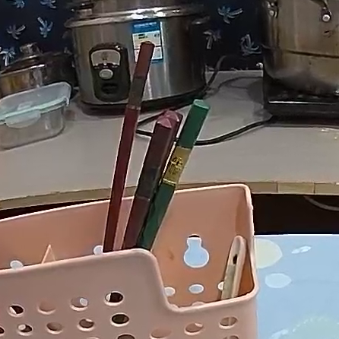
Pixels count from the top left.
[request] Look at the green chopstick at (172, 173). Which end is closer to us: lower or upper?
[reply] the upper end
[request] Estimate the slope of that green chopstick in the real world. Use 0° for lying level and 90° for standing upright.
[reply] 62°
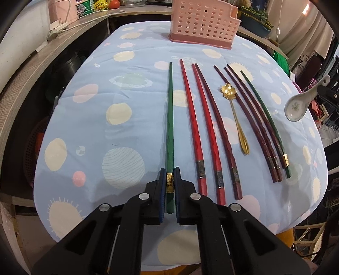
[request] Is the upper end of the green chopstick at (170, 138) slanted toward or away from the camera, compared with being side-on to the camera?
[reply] away from the camera
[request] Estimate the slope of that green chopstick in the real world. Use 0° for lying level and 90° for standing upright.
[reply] 2°
